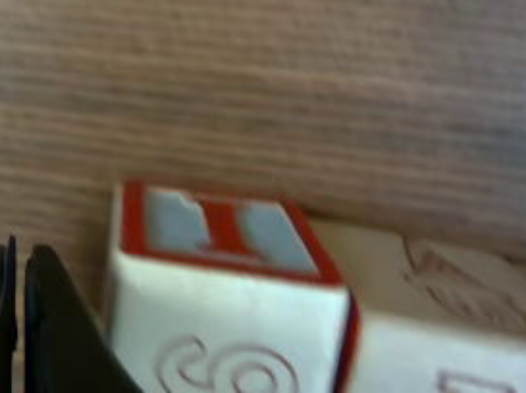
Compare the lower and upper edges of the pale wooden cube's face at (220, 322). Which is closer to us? the upper edge
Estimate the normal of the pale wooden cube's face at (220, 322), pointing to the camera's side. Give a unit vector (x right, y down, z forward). [0.15, 0.35, -0.93]
